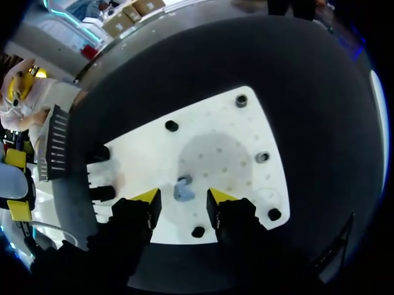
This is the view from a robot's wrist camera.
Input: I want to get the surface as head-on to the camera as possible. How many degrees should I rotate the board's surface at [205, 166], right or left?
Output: turn it right by 12 degrees
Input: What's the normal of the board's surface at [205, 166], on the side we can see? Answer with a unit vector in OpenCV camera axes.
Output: [-0.28, -0.13, -0.95]
